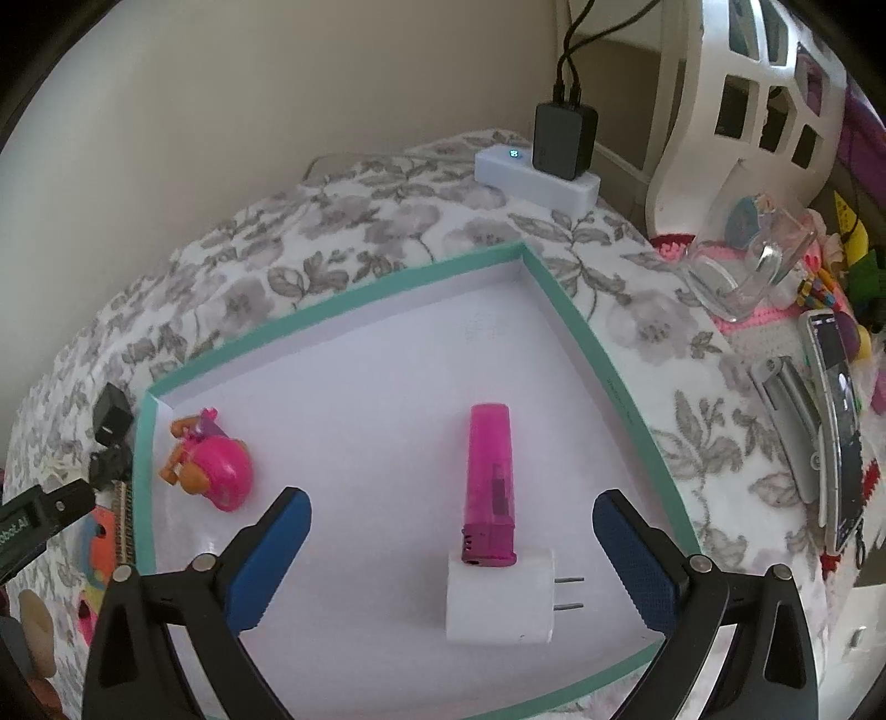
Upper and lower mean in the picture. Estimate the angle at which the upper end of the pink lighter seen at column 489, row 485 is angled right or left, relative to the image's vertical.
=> 0°
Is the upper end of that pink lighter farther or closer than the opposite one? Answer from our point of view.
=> farther
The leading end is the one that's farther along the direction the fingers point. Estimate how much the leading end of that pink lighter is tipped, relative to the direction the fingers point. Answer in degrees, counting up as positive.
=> 29
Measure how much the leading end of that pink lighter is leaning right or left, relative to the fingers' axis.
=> 5° right
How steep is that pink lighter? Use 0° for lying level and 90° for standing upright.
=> 18°
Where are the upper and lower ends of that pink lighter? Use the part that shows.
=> column 489, row 404 and column 488, row 566
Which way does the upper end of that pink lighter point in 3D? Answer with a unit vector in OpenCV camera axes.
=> x=0.09, y=-0.63, z=0.77
